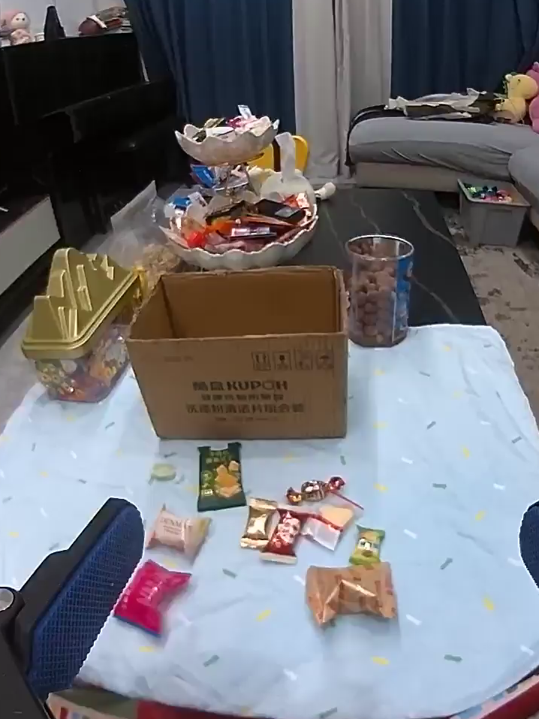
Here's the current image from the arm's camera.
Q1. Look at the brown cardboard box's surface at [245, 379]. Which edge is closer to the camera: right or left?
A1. The right edge.

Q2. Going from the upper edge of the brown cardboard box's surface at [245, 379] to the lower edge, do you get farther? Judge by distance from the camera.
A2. Yep.

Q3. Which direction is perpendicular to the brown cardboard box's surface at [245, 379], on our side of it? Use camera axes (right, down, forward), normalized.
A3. (-0.09, 0.63, -0.77)

